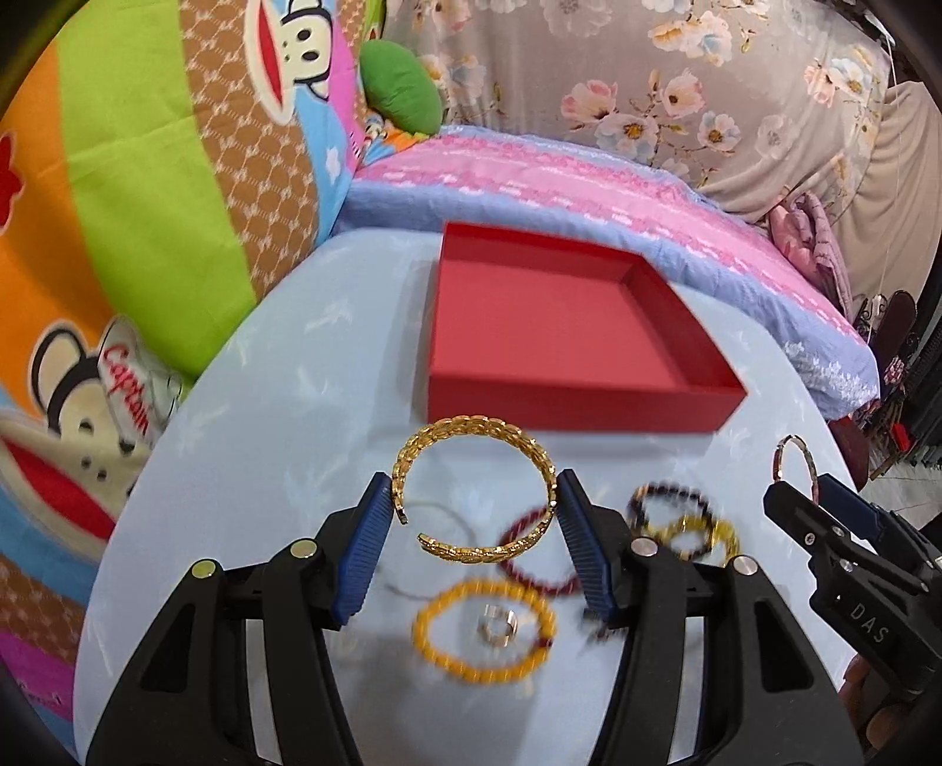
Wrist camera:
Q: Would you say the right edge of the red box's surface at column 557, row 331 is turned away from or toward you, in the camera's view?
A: away from me
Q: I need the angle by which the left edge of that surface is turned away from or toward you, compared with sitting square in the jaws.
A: toward me by 6 deg
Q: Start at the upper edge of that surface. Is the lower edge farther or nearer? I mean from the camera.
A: nearer
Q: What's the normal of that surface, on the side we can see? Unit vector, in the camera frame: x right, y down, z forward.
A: (0.12, -0.69, -0.71)
